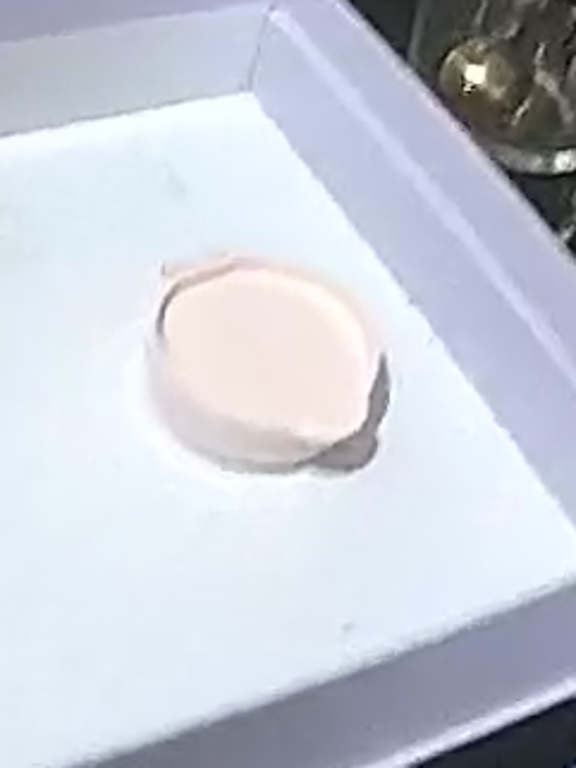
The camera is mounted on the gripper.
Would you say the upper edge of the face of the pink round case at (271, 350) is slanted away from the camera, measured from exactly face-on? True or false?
True.
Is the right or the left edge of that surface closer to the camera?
The left edge.
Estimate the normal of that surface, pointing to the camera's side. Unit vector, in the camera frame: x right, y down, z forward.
(0.15, -0.65, -0.75)
